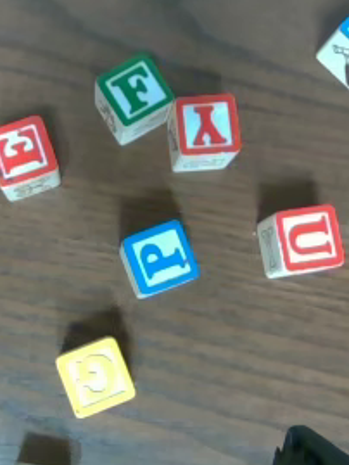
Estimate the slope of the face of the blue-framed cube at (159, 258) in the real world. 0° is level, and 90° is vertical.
1 degree
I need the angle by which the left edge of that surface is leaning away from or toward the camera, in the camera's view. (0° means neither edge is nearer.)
6 degrees toward
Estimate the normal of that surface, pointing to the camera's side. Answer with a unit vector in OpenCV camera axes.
[0.14, -0.15, -0.98]
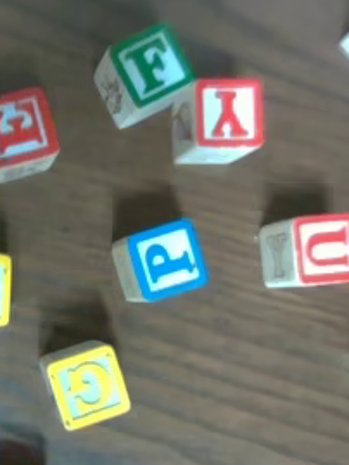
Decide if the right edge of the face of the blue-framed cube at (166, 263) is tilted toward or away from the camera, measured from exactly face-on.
away
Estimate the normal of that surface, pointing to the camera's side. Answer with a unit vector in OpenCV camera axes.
[0.34, -0.11, -0.94]
